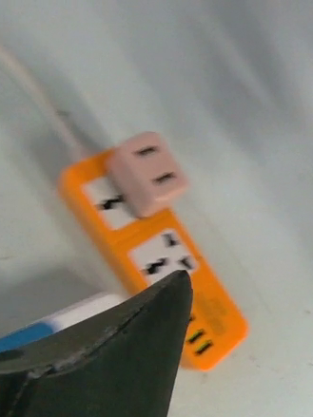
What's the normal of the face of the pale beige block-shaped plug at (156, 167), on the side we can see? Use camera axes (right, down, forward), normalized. (0.25, -0.26, -0.93)
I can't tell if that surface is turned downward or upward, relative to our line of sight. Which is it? upward
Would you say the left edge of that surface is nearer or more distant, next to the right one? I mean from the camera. nearer
